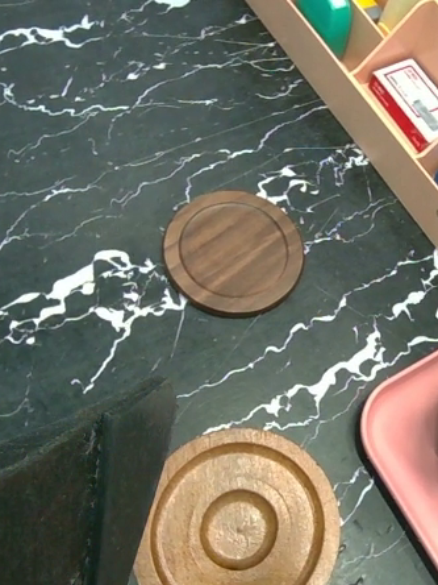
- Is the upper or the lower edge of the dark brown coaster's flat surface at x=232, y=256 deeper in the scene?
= The upper edge.
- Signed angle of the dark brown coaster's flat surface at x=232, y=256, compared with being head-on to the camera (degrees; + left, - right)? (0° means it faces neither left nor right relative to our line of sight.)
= -4
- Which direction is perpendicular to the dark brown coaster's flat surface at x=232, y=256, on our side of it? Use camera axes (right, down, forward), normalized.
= x=0.04, y=-0.41, z=-0.91
